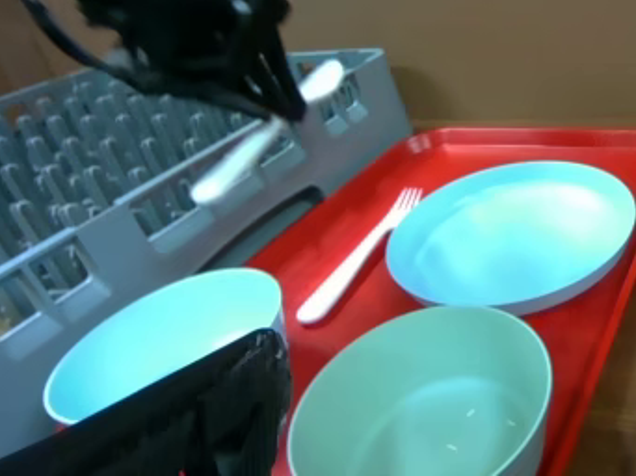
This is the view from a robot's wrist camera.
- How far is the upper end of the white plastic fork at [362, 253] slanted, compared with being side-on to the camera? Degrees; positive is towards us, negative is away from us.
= -41
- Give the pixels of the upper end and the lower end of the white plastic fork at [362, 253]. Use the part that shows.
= [418, 188] and [302, 324]
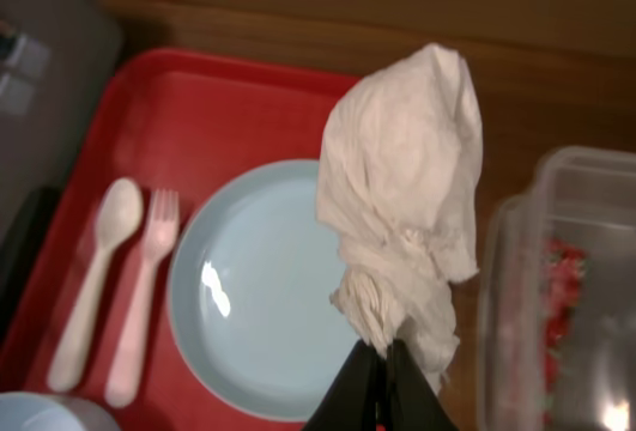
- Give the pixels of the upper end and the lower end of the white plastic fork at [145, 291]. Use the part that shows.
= [171, 190] and [115, 407]
